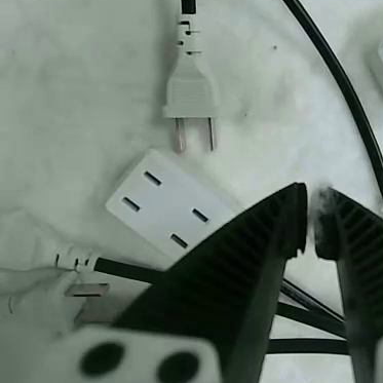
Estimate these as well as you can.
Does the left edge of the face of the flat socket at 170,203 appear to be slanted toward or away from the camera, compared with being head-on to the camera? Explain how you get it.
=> Normal (right, down, forward): x=-0.18, y=0.10, z=-0.98
Result: away
